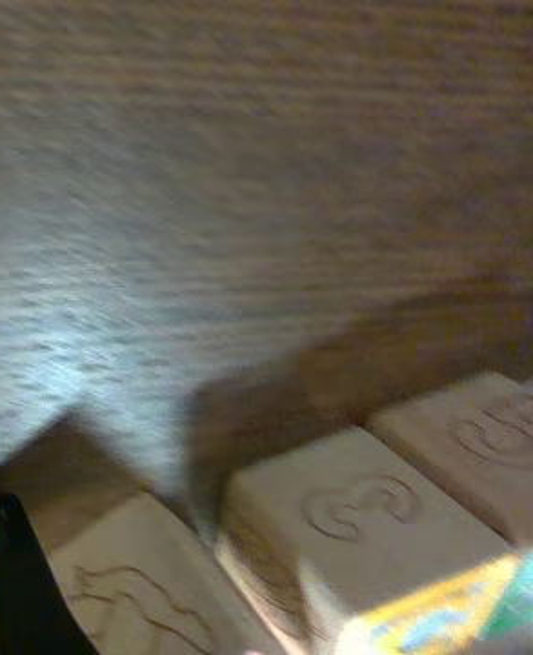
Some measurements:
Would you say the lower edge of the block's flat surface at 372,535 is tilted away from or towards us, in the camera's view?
Towards
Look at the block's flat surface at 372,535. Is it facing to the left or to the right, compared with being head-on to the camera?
Right
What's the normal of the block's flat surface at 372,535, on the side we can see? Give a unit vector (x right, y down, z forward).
x=0.08, y=-0.79, z=-0.61
